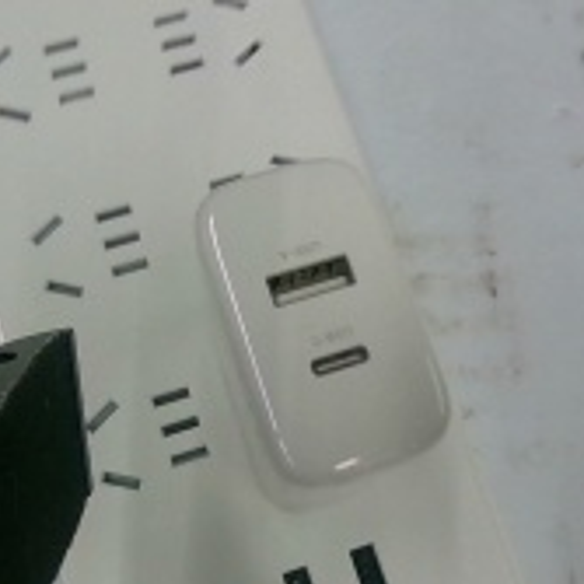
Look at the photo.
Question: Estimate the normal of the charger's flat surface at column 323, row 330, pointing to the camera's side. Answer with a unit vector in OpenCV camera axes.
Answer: (0.03, -0.34, -0.94)

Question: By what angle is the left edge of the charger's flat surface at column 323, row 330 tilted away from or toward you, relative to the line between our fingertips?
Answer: toward by 1 degree

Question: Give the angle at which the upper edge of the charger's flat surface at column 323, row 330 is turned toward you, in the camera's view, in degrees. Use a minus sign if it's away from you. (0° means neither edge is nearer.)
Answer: -17

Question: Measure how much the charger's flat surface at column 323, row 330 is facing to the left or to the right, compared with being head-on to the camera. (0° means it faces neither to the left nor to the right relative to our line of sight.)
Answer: right by 4 degrees

